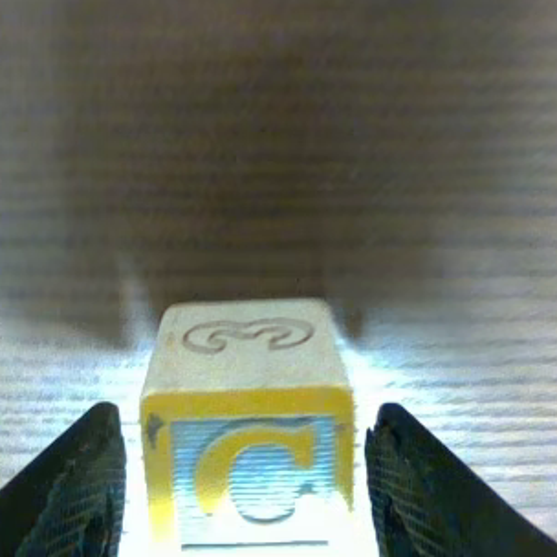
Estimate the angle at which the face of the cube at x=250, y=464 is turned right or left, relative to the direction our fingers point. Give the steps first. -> Normal (right, down, forward): (0.06, 0.30, -0.95)
Fingers: (-0.05, -0.51, 0.86)
Result: 0°
